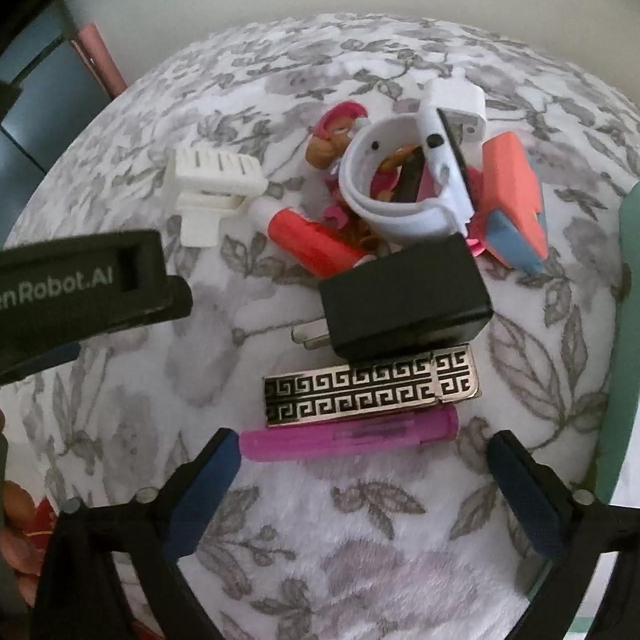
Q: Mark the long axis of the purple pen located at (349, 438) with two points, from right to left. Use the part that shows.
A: (458, 420) and (239, 448)
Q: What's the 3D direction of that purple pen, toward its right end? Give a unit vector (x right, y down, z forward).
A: [0.96, -0.18, -0.20]
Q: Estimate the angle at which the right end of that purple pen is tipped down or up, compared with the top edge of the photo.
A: 7 degrees up.
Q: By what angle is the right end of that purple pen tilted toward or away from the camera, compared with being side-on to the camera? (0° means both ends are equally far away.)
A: 11 degrees toward.
